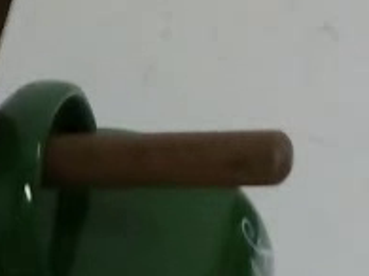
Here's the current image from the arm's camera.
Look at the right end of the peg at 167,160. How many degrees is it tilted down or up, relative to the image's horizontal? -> 0°
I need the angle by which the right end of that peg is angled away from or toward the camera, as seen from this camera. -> 17° toward
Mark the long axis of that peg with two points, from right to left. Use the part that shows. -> 292,159 and 47,160
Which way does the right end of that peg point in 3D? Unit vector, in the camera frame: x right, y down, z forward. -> [0.96, 0.01, -0.27]
